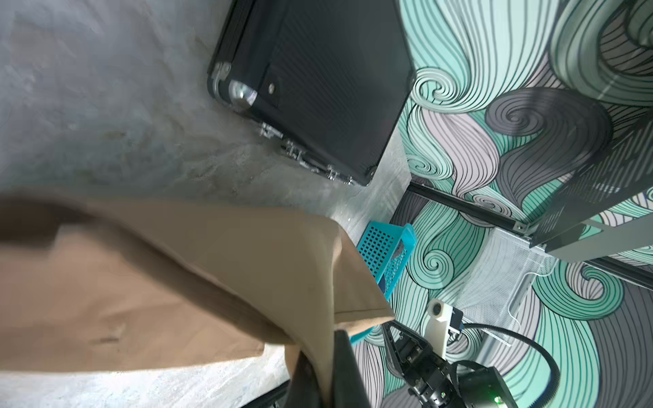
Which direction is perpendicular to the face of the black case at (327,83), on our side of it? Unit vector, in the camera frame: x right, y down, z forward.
[0.78, 0.36, -0.52]
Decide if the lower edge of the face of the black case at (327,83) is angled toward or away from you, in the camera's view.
away
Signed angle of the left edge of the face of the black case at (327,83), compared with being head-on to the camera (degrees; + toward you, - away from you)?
52
